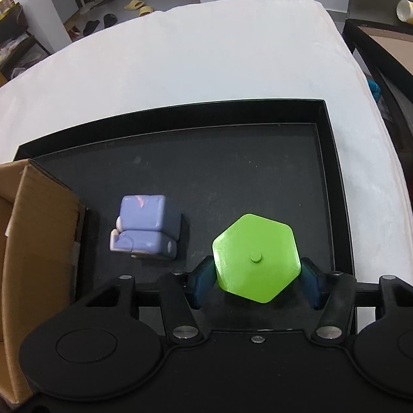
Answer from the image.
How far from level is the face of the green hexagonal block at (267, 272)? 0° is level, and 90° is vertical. 3°
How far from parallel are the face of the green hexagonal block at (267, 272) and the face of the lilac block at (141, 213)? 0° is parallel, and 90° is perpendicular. 6°
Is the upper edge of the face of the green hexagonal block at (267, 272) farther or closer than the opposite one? Farther
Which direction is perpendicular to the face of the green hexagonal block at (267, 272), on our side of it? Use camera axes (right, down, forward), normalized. [-0.19, -0.40, -0.89]
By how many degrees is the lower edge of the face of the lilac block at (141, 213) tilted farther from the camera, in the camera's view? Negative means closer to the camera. -19
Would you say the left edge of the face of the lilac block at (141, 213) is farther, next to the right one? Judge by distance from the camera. Yes
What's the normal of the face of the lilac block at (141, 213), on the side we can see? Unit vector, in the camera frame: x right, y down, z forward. [-0.21, -0.31, -0.93]
